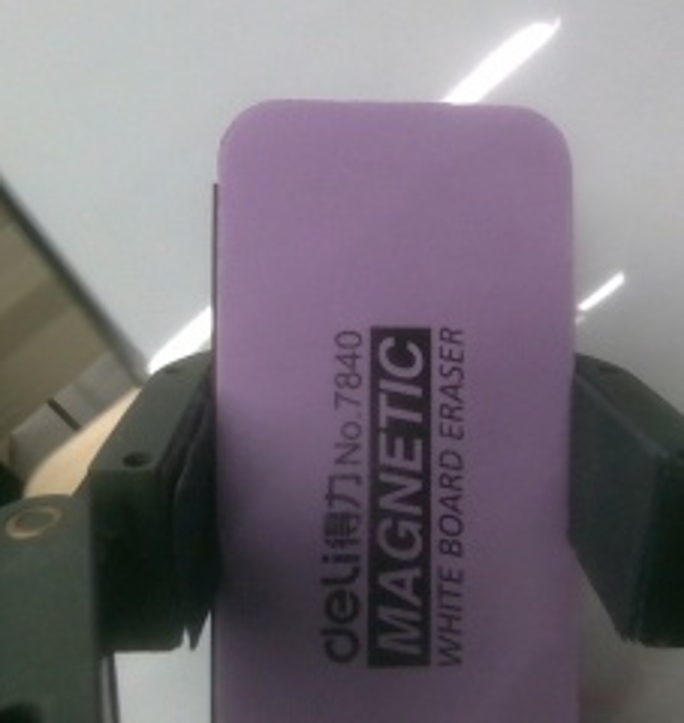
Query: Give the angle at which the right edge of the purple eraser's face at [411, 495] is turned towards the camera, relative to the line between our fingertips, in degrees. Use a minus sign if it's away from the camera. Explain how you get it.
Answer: Normal (right, down, forward): x=-0.02, y=0.01, z=-1.00
Line between the fingertips: x=1.00, y=0.00, z=0.03
Result: 3
